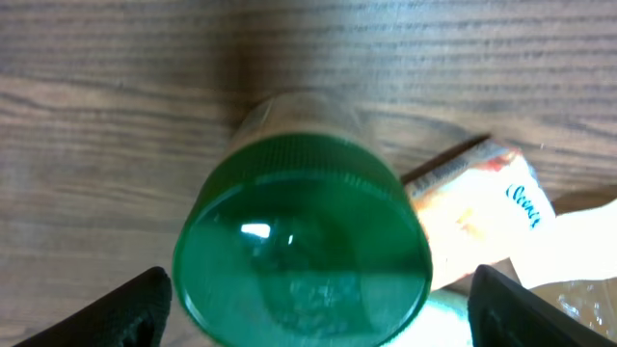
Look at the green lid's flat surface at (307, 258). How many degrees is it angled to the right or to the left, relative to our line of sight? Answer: 0 deg
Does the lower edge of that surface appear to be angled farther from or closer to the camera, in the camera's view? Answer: farther from the camera
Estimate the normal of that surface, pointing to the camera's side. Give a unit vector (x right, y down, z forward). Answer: [0.00, 0.37, -0.93]
